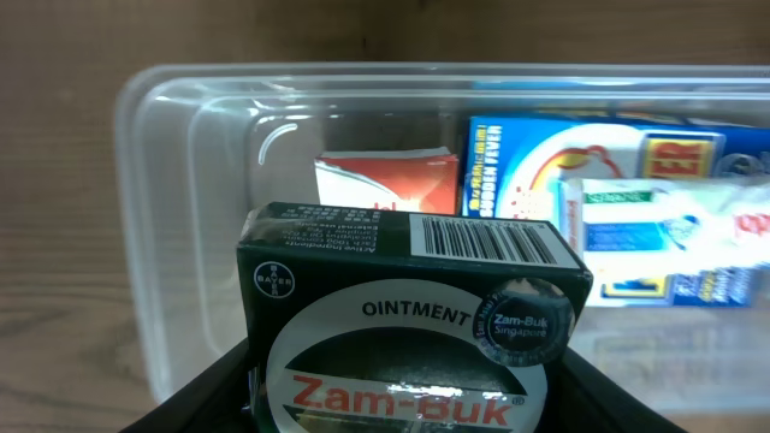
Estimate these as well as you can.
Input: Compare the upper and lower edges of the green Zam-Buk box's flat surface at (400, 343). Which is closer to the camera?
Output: upper
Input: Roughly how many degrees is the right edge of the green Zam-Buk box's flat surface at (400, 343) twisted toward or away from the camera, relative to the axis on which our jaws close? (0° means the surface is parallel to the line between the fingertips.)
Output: 3° toward
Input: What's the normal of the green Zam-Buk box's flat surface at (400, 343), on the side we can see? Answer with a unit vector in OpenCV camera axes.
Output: x=-0.05, y=0.33, z=-0.94
